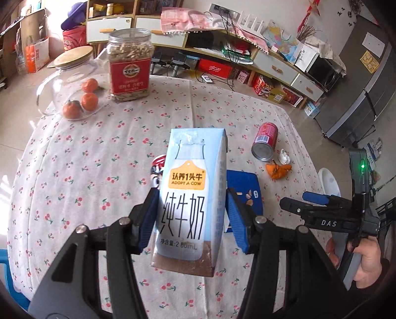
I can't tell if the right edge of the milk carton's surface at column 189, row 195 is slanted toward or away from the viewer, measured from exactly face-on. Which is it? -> toward the viewer
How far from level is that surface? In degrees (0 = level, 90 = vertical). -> 28°
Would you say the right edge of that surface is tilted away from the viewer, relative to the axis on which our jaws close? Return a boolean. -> false
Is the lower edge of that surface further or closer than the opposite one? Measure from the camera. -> closer
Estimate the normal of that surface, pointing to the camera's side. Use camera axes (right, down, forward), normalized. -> x=-0.17, y=-0.41, z=-0.90
